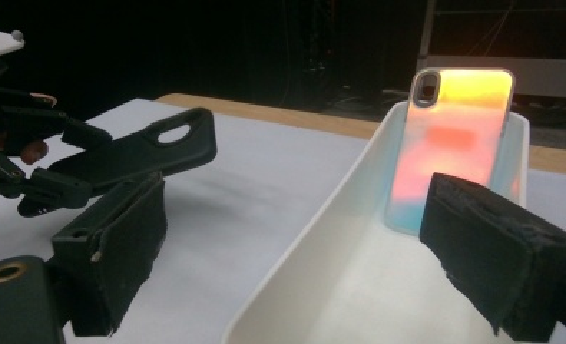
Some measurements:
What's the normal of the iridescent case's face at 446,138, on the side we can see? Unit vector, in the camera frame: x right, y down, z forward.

(-0.33, 0.00, -0.94)

